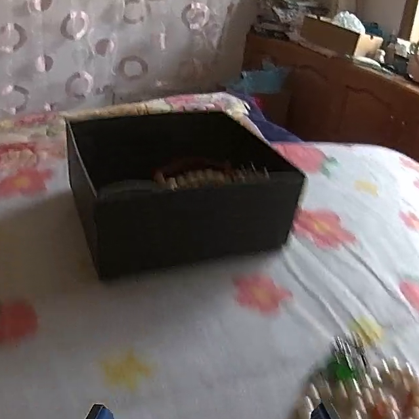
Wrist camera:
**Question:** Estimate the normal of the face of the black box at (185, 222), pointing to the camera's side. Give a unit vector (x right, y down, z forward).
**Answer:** [0.40, 0.52, -0.76]

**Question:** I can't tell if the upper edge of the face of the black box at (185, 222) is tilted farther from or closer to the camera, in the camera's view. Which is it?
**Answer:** closer

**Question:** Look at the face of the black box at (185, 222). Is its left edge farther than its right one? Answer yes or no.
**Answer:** no

